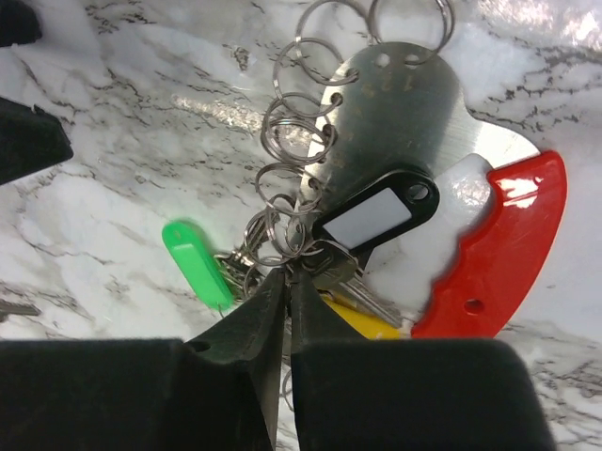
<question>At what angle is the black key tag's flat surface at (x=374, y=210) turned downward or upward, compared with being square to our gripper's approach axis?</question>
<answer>17° up</answer>
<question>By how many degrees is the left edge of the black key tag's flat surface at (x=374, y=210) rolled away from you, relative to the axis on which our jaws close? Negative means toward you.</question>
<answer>14</answer>
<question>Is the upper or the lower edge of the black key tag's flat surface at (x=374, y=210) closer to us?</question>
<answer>upper</answer>
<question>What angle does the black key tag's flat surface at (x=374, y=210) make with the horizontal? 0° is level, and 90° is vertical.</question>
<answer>3°</answer>
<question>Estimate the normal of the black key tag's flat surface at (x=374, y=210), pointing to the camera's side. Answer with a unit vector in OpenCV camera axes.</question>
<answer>(-0.24, 0.53, -0.82)</answer>
